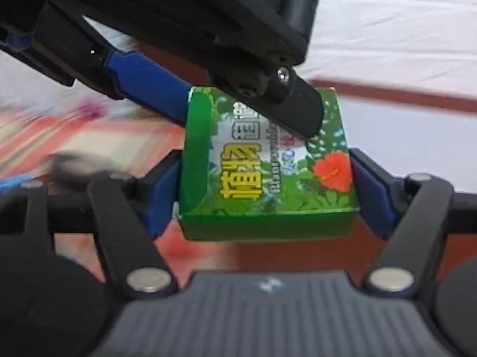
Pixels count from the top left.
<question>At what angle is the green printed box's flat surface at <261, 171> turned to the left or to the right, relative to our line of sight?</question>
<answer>to the left by 1°</answer>
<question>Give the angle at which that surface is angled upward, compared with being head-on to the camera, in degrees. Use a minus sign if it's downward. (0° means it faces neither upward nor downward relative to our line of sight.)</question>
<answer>29</answer>
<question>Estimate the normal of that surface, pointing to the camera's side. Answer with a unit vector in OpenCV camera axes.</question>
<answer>[-0.06, -0.47, -0.88]</answer>
